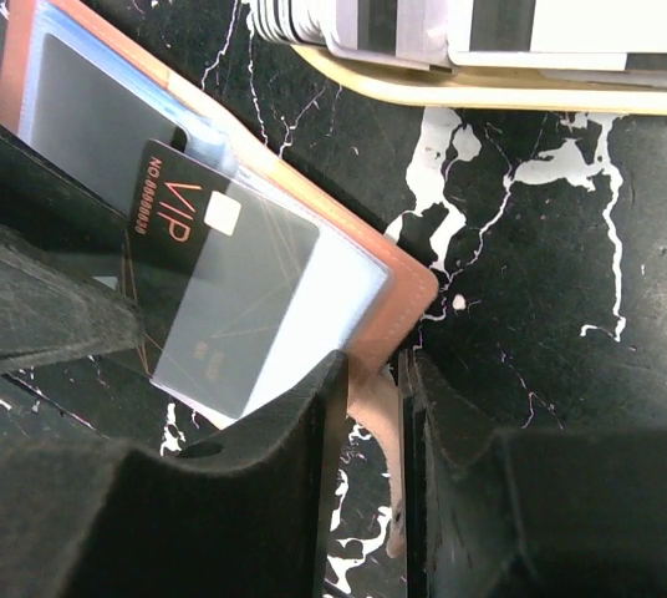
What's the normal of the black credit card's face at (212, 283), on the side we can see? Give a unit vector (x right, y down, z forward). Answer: (-0.30, 0.40, -0.87)
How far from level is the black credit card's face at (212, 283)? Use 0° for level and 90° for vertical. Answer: 10°
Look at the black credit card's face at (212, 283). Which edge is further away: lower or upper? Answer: lower
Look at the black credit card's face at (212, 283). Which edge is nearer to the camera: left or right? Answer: right
